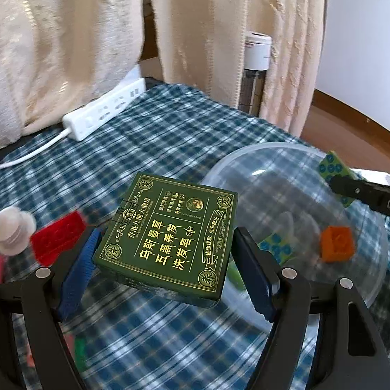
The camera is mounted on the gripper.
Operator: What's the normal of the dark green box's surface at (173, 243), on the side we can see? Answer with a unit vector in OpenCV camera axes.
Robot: [0.07, -0.61, -0.79]
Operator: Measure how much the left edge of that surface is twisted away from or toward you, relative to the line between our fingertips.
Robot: 3° away from me
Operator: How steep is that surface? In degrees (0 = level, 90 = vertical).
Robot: 3°
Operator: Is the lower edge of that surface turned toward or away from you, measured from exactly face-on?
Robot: toward me
